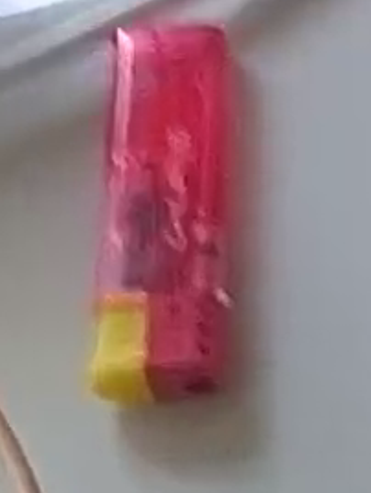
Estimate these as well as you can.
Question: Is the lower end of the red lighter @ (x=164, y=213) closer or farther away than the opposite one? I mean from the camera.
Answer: Closer.

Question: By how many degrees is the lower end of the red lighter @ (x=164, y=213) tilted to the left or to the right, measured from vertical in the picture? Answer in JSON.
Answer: {"direction": "left", "degrees": 1}

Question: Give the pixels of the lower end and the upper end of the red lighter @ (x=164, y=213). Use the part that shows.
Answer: (x=159, y=406) and (x=168, y=21)

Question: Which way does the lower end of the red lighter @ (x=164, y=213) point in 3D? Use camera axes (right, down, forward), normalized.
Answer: (-0.02, 0.81, -0.59)

